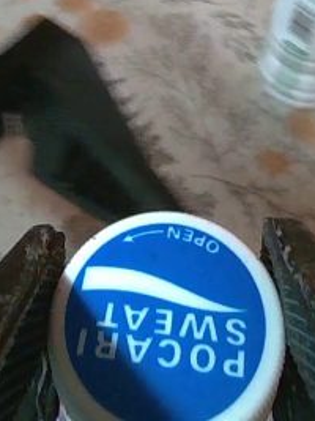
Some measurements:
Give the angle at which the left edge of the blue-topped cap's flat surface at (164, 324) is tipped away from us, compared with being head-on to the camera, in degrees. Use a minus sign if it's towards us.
-1
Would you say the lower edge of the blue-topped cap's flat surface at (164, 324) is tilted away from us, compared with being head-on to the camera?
no
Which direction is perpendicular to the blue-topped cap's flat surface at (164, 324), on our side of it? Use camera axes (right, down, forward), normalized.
(0.01, -0.47, -0.88)
